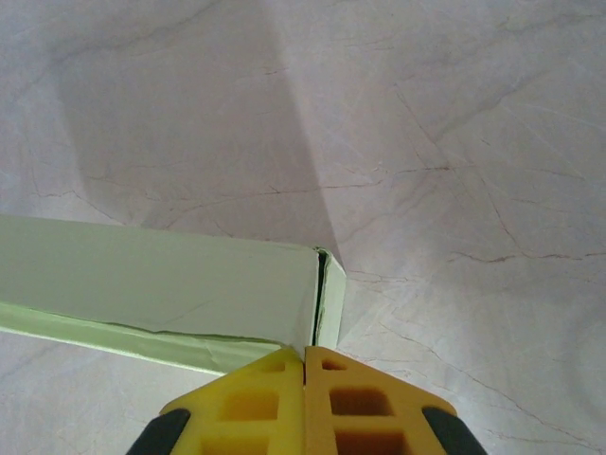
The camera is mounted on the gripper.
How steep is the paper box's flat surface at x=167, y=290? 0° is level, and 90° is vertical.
38 degrees

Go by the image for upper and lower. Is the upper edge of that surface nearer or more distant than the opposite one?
More distant

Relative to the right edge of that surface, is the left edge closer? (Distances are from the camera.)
Nope

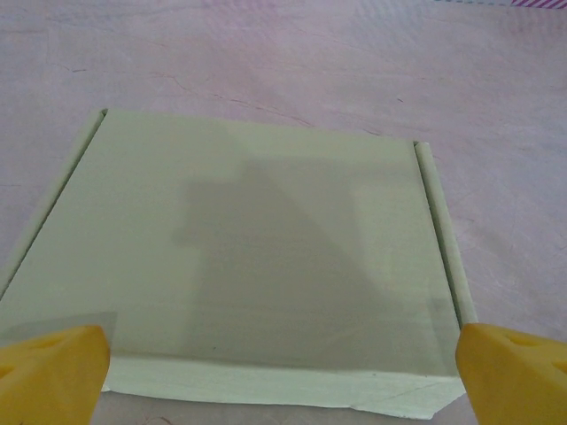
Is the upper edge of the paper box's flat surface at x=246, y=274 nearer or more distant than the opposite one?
More distant

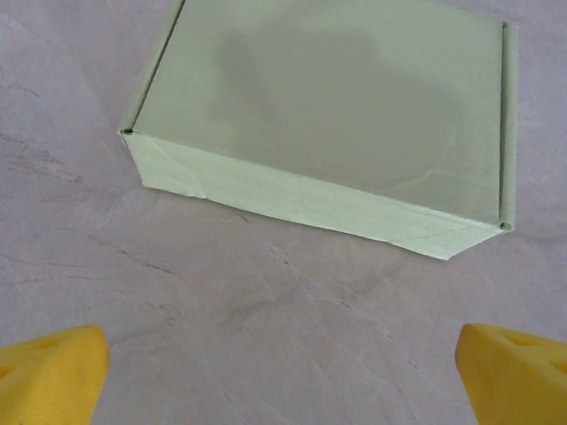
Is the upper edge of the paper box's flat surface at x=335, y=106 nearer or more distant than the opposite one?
More distant

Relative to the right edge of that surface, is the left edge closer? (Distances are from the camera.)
Yep

